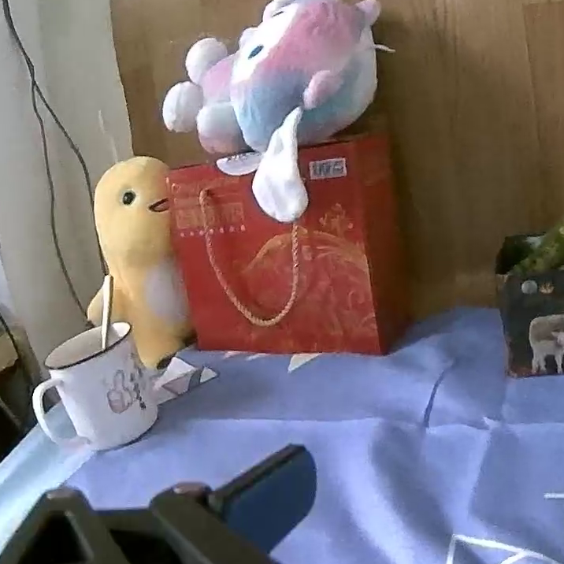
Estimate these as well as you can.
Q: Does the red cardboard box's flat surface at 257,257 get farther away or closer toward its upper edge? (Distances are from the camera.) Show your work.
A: Normal (right, down, forward): [-0.44, 0.30, -0.85]
Result: Closer
